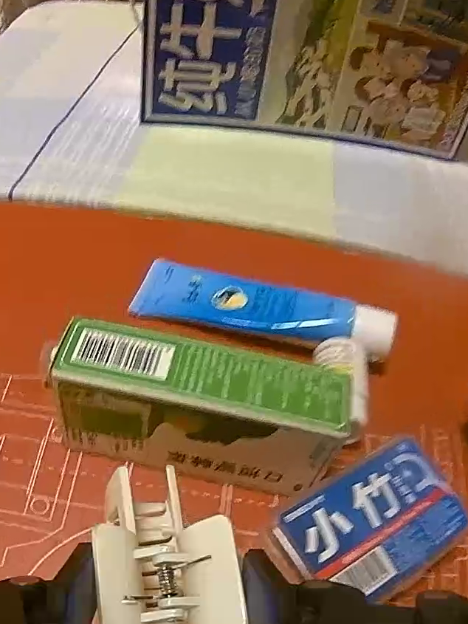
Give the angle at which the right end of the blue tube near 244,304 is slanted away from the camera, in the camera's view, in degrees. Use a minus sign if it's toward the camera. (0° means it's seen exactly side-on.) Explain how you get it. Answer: Ends: right 354,328; left 133,283
Axis, left to right (right, down, forward): (0.95, 0.19, -0.25)
Result: -14
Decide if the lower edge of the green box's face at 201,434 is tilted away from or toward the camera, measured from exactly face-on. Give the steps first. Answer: Normal (right, down, forward): (-0.14, 0.67, -0.73)
Result: Away.
